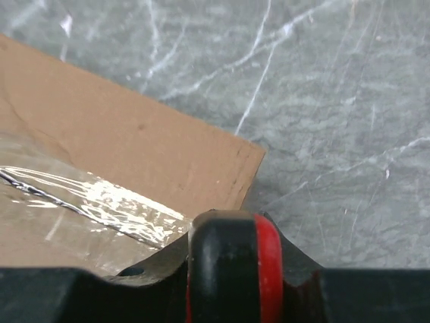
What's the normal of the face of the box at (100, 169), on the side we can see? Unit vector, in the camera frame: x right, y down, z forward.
[-0.06, -0.25, -0.97]
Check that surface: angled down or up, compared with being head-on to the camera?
up
